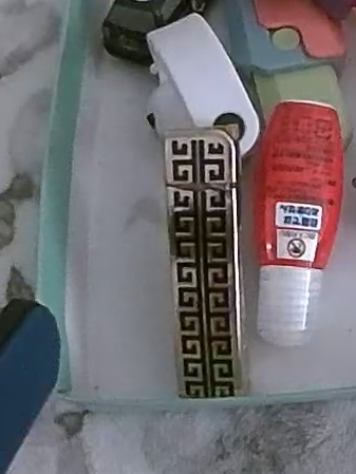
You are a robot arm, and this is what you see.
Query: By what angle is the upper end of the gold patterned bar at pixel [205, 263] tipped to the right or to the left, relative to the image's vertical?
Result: 3 deg left
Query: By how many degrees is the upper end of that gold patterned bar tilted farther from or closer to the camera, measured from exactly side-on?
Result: 13 deg closer
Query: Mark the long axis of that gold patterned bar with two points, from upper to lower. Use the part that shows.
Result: [200, 129] and [214, 397]
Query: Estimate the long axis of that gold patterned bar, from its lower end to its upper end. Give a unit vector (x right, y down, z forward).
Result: [-0.04, -0.98, -0.18]
